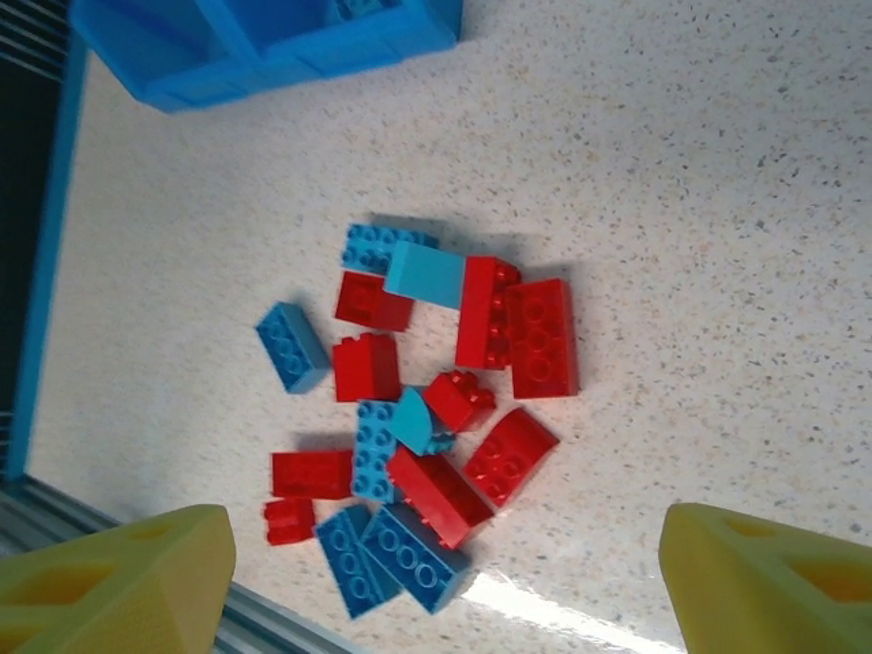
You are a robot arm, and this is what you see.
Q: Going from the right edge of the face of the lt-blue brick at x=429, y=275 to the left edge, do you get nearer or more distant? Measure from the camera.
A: nearer
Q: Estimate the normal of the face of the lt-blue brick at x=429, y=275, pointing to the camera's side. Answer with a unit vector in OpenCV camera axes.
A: (0.25, -0.01, -0.97)
